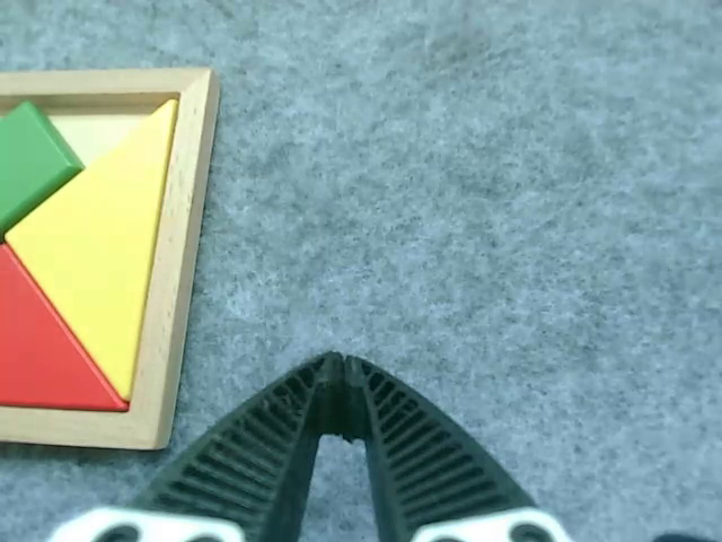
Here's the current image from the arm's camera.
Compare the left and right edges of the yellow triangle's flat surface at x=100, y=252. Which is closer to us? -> right
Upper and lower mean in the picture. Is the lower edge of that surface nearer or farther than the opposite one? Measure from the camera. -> nearer
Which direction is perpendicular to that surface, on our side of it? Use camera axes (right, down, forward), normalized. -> [-0.11, -0.26, -0.96]
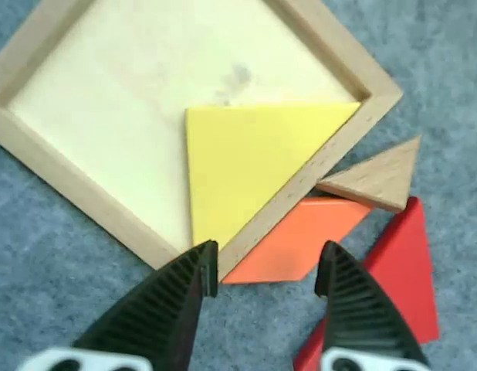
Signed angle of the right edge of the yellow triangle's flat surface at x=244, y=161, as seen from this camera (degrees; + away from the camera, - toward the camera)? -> 5
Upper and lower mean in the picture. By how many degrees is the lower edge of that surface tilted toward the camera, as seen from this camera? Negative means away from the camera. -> -7
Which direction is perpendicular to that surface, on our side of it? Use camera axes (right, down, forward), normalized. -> [0.06, 0.19, -0.98]
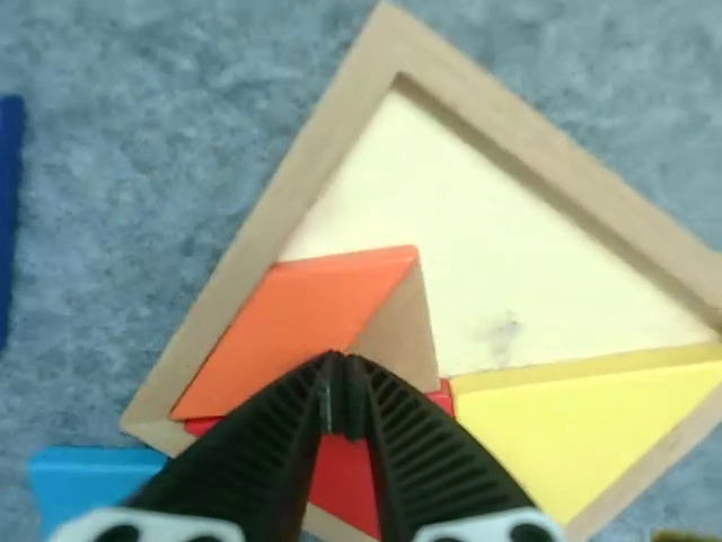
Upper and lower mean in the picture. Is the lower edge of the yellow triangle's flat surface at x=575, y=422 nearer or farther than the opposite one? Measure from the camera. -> farther
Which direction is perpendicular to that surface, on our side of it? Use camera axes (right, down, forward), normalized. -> [-0.04, 0.34, -0.94]
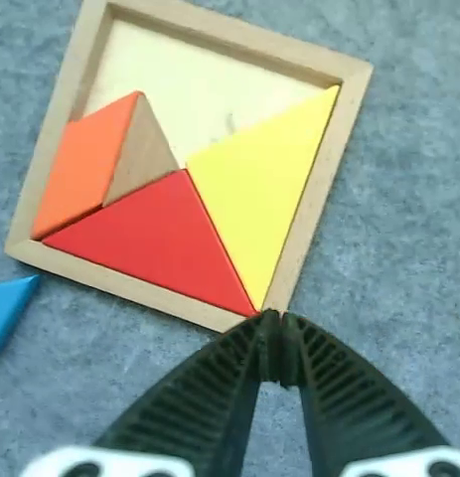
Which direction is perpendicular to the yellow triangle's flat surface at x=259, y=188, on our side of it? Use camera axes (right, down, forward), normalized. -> [-0.23, 0.02, -0.97]
